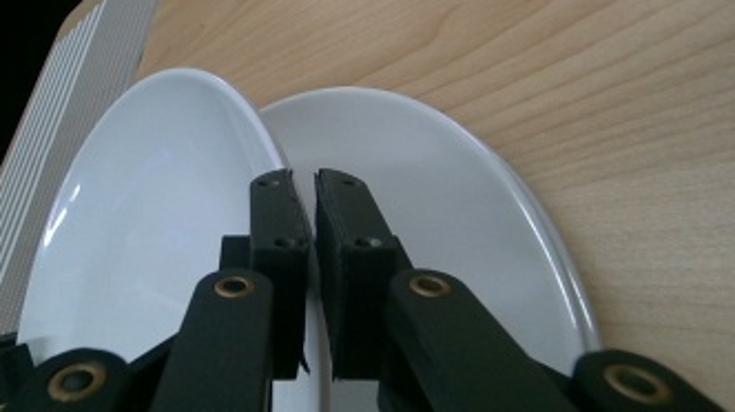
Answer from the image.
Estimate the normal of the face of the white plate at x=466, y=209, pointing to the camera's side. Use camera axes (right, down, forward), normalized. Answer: [-0.60, -0.27, -0.75]
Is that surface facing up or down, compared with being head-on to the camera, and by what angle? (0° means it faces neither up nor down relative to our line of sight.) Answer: up by 17°
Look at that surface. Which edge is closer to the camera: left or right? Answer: the right edge
